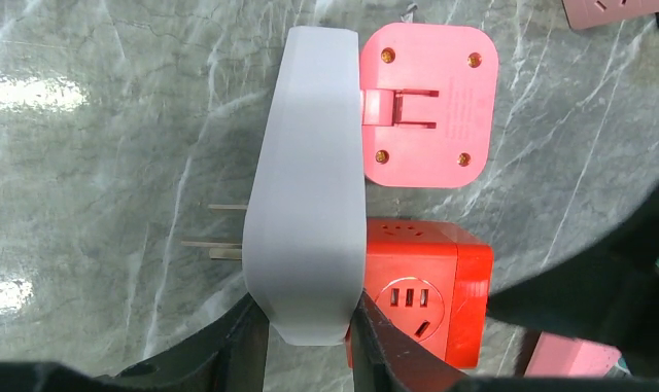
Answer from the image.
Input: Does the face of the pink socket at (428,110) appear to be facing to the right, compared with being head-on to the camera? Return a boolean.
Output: True
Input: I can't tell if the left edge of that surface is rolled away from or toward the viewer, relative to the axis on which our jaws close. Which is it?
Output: Toward the viewer
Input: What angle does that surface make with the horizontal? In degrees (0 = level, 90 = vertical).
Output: 15°
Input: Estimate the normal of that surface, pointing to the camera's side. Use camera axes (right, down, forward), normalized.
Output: [0.25, 0.03, -0.97]
